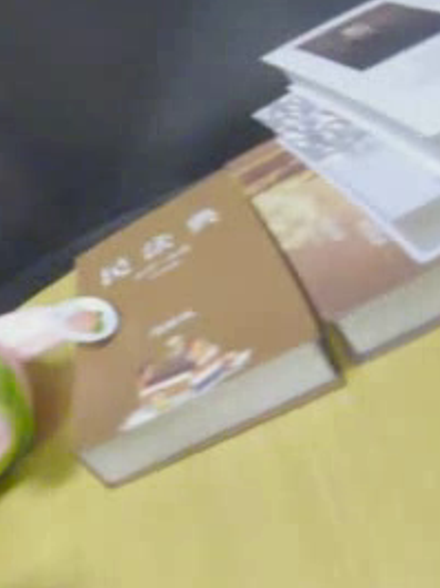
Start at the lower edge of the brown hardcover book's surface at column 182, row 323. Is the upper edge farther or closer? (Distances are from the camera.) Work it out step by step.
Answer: Normal (right, down, forward): [-0.52, -0.69, -0.51]
Result: Farther
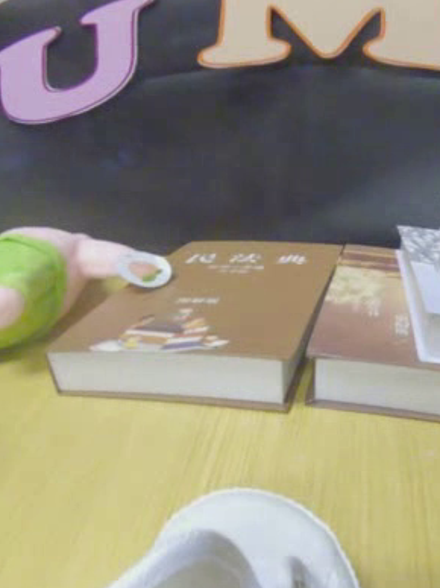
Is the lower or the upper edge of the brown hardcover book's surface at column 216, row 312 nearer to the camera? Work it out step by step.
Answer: Normal (right, down, forward): [-0.08, -0.93, -0.37]
Result: The lower edge
